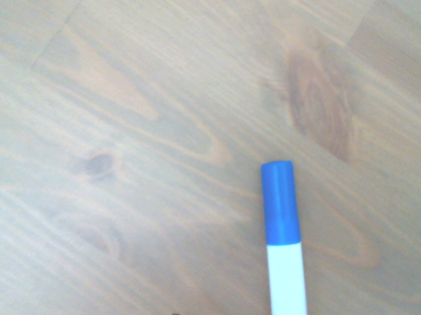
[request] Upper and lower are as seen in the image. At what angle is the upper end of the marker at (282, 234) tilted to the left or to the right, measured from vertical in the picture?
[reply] Left by 5°
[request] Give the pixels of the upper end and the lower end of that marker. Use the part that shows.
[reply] (276, 161) and (290, 314)
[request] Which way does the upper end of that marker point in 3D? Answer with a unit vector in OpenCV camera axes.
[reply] (-0.07, -1.00, 0.06)
